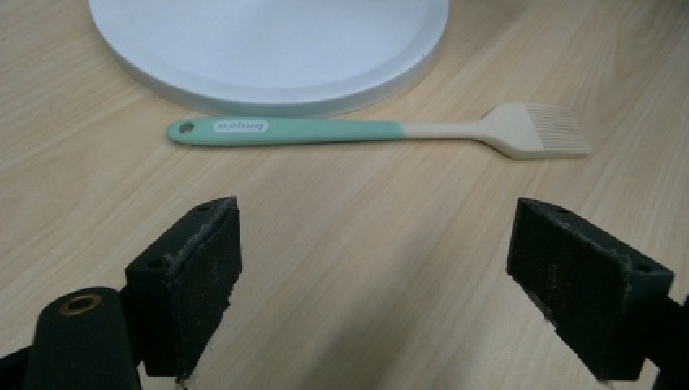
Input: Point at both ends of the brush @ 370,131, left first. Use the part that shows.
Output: 166,133 and 591,130
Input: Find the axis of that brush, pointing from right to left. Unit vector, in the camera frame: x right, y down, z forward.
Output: x=-0.99, y=0.03, z=-0.11
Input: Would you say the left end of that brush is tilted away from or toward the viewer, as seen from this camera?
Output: Toward the viewer.
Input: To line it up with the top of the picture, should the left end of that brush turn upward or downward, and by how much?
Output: 0°.
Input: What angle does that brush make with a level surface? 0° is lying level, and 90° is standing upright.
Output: 0°.
